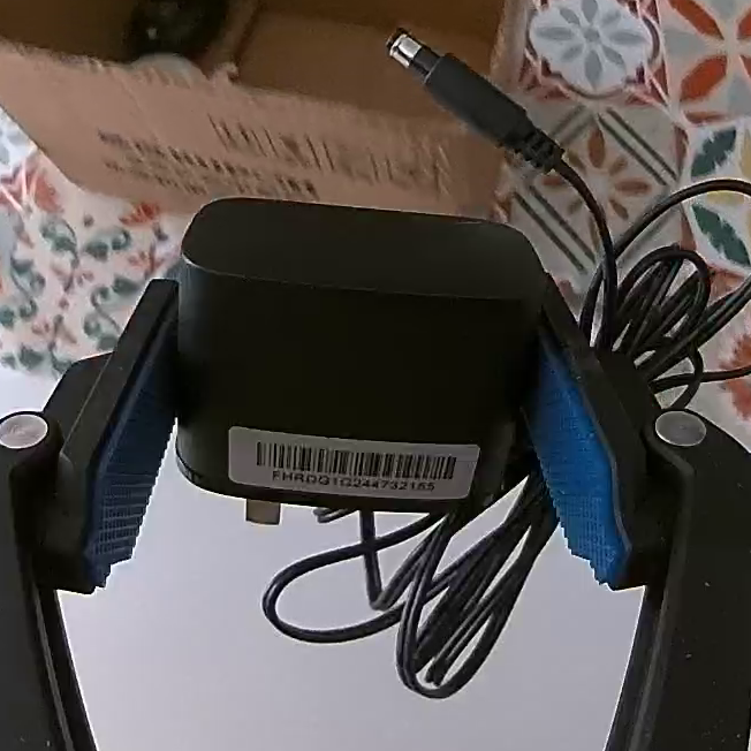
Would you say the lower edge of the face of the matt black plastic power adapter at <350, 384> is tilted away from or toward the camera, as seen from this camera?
Away

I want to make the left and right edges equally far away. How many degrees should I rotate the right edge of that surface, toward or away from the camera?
Turn it 1° toward the camera

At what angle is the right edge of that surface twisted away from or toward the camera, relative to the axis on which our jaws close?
0°

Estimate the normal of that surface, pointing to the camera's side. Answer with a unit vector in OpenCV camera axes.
x=0.04, y=0.53, z=-0.84

